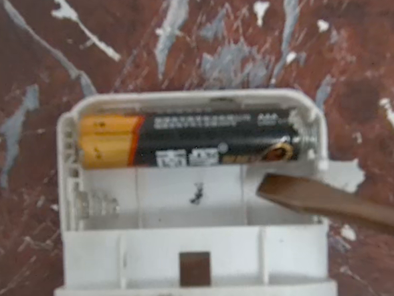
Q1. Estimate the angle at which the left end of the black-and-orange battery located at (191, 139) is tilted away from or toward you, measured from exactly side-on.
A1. 3 degrees toward me

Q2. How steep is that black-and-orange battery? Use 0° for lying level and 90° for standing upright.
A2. 6 degrees

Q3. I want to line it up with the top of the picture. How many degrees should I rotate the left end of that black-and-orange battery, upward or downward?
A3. turn it 3 degrees upward

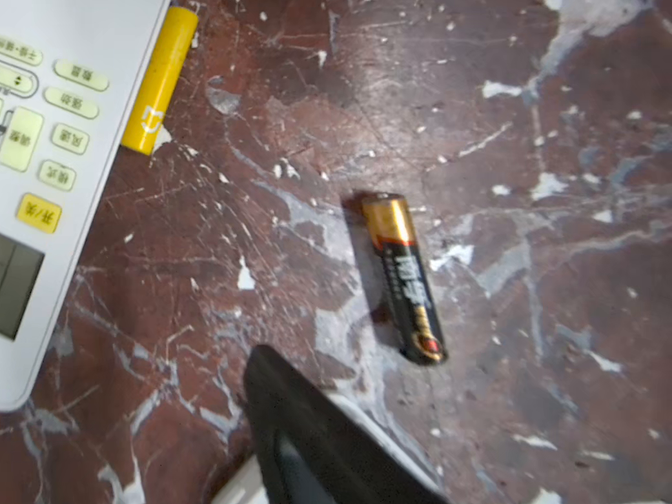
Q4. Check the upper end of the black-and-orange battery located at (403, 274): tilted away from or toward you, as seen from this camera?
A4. toward me

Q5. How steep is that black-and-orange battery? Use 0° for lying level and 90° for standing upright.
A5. 1 degree

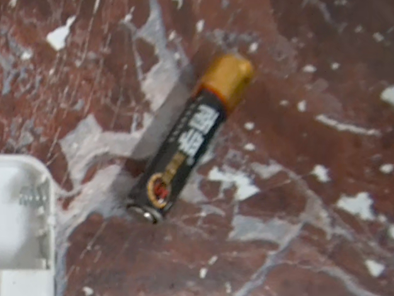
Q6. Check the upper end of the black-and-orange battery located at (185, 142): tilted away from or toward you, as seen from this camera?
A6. away from me

